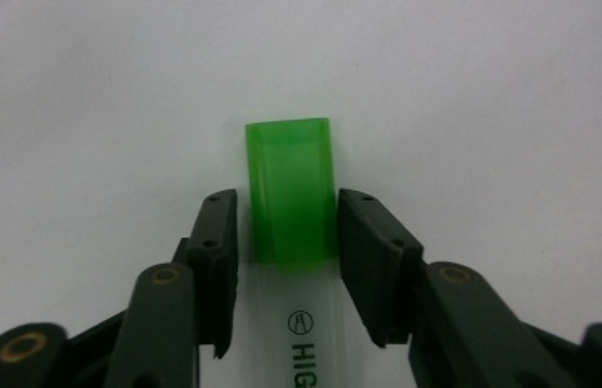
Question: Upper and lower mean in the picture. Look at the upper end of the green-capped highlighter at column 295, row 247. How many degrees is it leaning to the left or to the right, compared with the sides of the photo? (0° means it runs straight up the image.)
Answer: 3 degrees to the left

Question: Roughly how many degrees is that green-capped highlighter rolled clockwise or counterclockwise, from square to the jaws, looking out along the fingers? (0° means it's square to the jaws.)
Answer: 4 degrees counterclockwise

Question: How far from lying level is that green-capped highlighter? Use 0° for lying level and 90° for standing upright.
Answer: 4 degrees

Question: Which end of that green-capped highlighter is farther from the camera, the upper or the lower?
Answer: the lower end

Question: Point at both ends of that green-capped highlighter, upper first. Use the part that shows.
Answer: column 288, row 121 and column 301, row 387

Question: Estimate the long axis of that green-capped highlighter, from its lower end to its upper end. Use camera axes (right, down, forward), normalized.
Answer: x=-0.04, y=-0.99, z=-0.14

